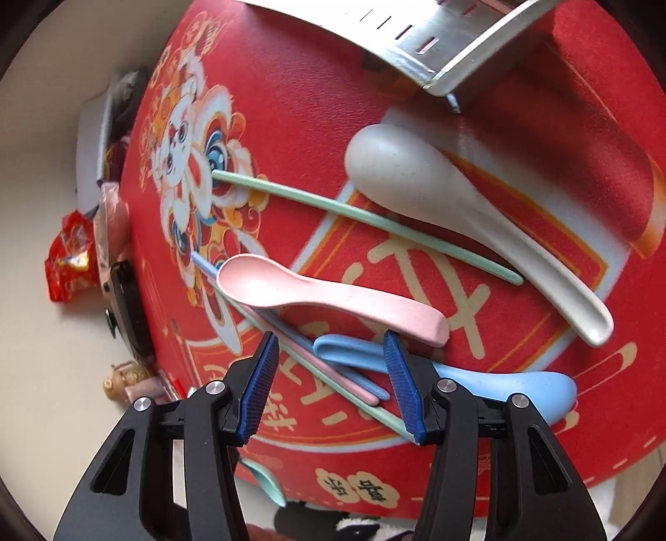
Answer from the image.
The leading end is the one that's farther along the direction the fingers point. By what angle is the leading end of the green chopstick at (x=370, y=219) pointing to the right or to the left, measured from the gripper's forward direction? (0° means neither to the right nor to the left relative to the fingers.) To the left by 54°.
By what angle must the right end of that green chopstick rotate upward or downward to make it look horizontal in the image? Turn it upward by 19°.
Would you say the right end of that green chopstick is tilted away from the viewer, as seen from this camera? No.
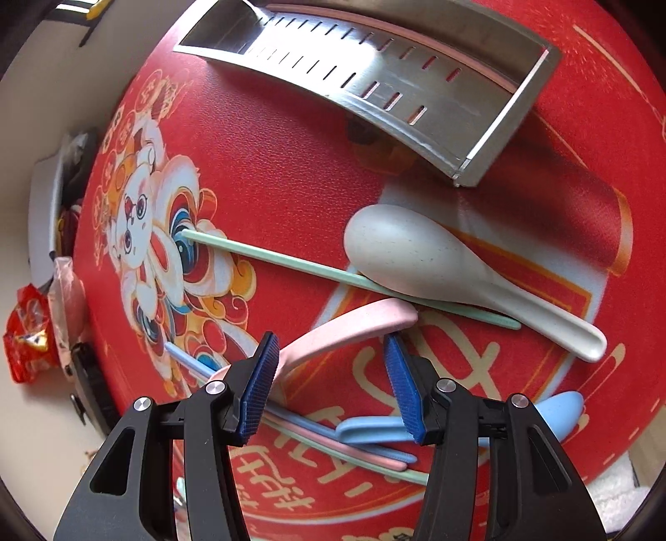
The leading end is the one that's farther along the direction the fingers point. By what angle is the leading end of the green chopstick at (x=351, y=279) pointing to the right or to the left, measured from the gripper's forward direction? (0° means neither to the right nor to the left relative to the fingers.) To the left by 65°.
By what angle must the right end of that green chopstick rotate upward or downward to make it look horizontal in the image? Turn it upward by 16°.
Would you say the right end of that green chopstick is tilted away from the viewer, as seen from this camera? No.
